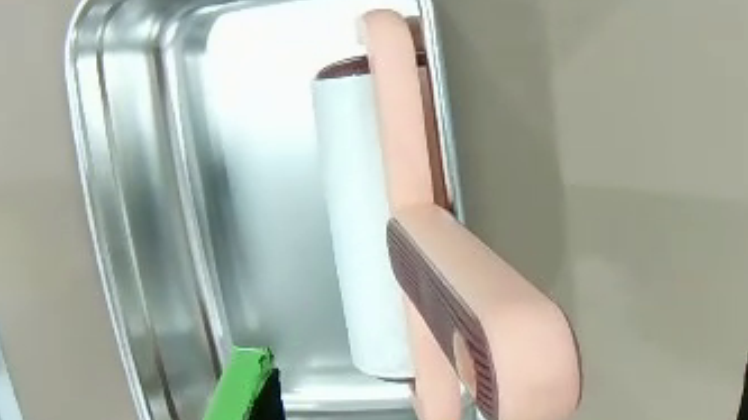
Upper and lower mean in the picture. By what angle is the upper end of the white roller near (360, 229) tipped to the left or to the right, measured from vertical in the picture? 9° to the left
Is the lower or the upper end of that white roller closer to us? the upper end
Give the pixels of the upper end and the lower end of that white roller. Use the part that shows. (339, 76) and (385, 382)
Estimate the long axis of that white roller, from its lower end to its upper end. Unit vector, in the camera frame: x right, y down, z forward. x=-0.14, y=-0.97, z=-0.18
